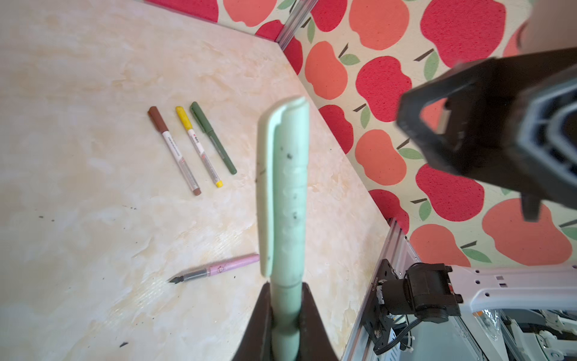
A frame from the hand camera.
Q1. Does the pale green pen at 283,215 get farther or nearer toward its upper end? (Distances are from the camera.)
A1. Nearer.

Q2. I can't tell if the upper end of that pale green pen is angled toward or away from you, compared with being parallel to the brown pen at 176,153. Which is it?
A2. Toward.

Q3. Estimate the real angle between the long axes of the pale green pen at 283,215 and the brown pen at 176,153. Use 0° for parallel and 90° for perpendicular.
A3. 35 degrees.

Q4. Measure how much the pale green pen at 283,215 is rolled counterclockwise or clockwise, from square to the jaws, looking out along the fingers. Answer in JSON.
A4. {"direction": "CCW", "degrees": 2}

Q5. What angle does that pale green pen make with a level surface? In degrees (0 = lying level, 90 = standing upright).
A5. 35 degrees.

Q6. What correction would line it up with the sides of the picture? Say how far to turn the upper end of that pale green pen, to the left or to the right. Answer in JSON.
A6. {"turn": "right", "degrees": 2}

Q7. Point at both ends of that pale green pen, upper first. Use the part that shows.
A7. 279,96 and 286,360

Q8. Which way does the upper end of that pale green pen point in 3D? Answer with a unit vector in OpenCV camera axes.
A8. x=-0.02, y=-0.96, z=-0.26

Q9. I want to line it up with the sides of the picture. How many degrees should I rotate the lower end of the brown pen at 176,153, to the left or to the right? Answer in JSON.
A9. {"turn": "left", "degrees": 29}

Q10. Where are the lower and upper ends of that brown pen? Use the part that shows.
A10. 199,194 and 150,107

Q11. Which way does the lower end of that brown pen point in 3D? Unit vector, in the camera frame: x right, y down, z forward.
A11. x=0.53, y=0.85, z=-0.03

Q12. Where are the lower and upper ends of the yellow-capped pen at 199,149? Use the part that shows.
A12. 220,187 and 177,106

